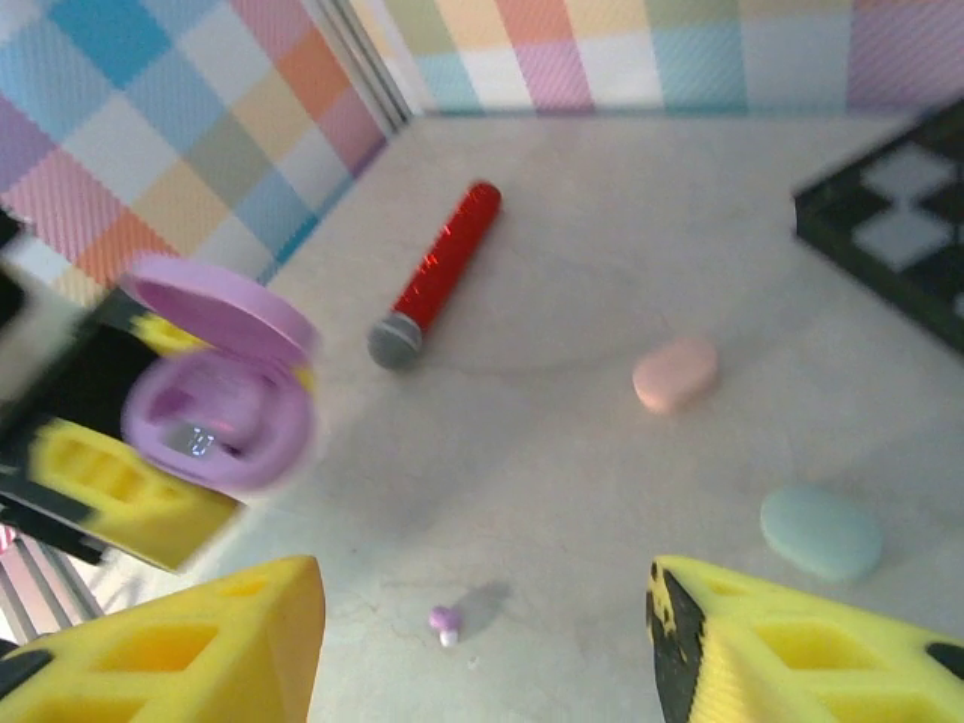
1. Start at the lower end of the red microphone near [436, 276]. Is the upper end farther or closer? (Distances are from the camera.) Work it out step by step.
Ends: upper [491, 185]; lower [383, 366]
Axis, lower to upper (right, down, forward): [0.40, -0.79, 0.46]
Result: farther
